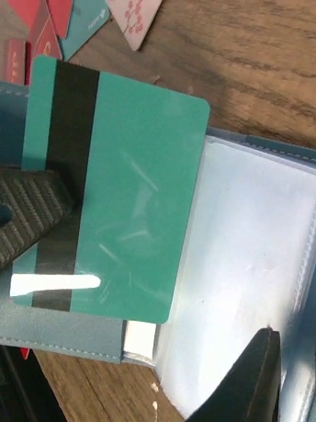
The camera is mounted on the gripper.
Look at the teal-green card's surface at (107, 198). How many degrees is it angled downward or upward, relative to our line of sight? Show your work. Normal (right, down, forward): (-0.18, 0.21, -0.96)
Result: down by 10°
